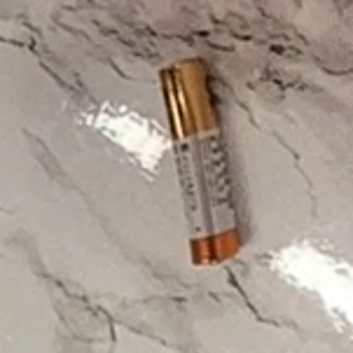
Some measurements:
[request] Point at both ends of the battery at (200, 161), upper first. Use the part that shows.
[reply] (177, 63) and (219, 262)
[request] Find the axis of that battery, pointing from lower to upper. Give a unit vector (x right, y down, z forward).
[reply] [-0.25, -0.97, -0.01]
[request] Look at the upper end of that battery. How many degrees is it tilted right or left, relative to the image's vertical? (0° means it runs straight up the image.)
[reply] left by 12 degrees
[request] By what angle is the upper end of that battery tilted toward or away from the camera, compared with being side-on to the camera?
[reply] 0 degrees
